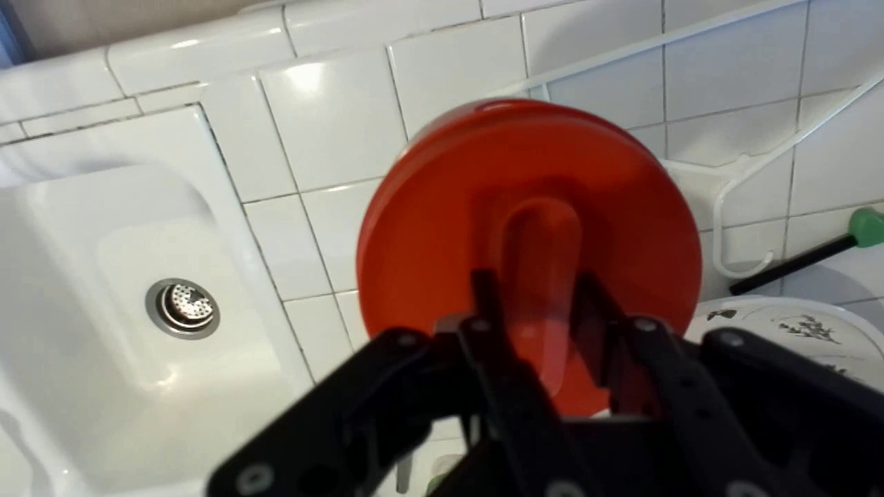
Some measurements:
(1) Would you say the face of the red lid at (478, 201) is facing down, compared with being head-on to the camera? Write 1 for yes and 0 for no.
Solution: 1
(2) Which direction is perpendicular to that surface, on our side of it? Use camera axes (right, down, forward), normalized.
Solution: (0.06, 0.37, -0.93)
